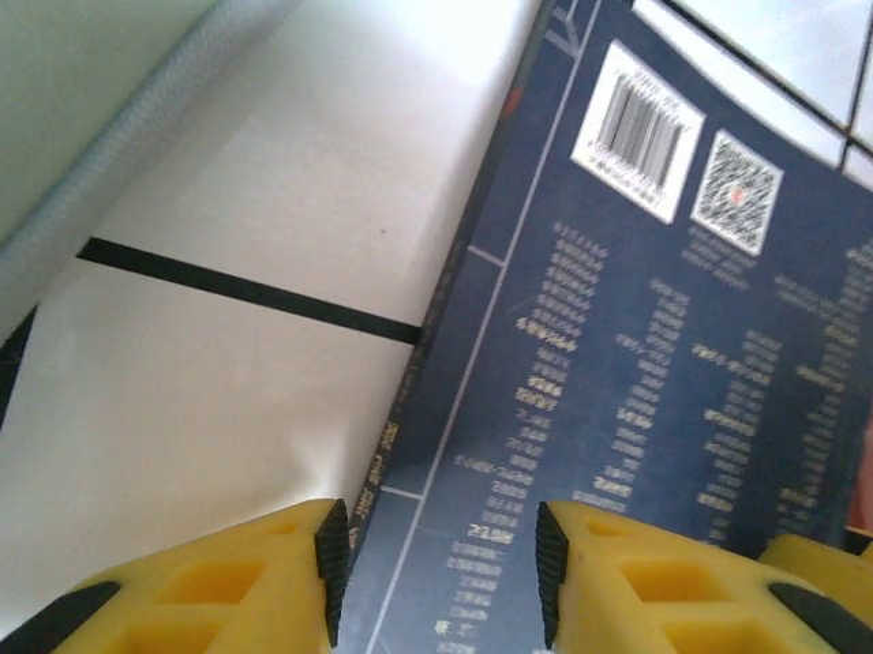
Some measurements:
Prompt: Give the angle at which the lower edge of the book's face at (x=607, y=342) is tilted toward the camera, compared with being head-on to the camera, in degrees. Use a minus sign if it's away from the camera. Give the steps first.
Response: Normal (right, down, forward): (0.40, 0.00, -0.91)
Result: -2

